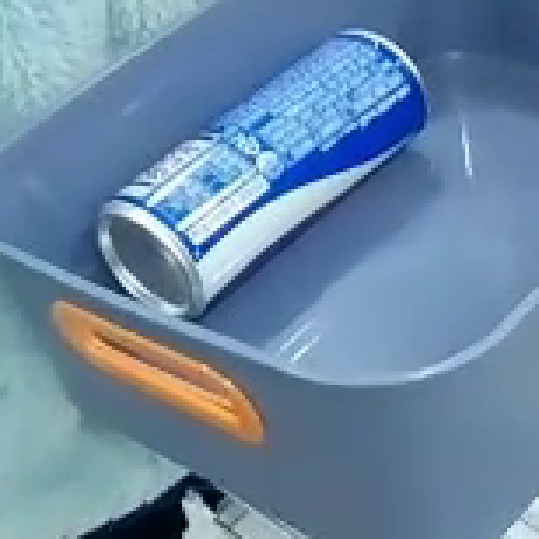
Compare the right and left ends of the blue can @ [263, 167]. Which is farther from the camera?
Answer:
Right
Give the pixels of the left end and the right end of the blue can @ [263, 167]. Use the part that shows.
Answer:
[127, 289] and [402, 51]
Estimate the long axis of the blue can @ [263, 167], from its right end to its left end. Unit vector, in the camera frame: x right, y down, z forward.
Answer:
(-0.62, 0.61, -0.49)
